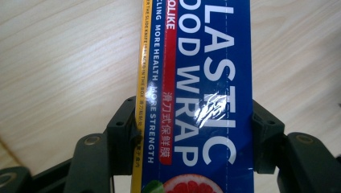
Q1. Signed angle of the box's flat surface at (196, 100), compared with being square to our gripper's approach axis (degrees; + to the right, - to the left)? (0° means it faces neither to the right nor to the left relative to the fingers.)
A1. 2

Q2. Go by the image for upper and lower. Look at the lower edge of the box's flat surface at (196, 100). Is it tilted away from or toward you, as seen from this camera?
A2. toward

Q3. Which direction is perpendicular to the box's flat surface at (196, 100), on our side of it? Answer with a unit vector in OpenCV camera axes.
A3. x=0.02, y=-0.17, z=-0.98

